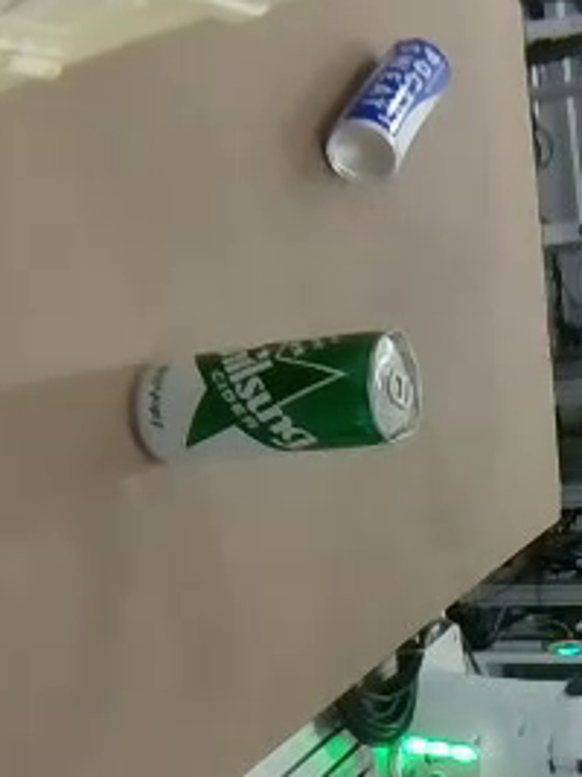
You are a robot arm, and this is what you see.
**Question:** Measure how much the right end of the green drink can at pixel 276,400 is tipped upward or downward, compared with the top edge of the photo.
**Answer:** Up by 6°.

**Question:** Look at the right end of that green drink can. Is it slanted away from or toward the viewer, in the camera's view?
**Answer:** Toward.

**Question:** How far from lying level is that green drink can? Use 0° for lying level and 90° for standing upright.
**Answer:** 89°.

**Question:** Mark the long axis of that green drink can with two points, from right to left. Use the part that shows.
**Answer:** 420,386 and 133,418

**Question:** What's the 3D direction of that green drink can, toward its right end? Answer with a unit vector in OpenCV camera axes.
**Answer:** x=0.85, y=-0.09, z=-0.51

